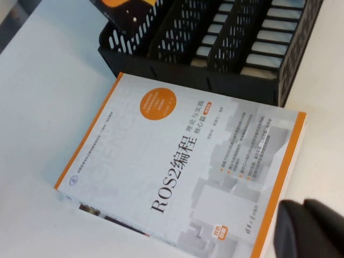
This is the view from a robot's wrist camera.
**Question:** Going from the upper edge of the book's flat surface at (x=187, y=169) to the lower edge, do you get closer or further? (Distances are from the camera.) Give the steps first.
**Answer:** Normal (right, down, forward): (-0.28, -0.46, -0.84)
Result: Closer

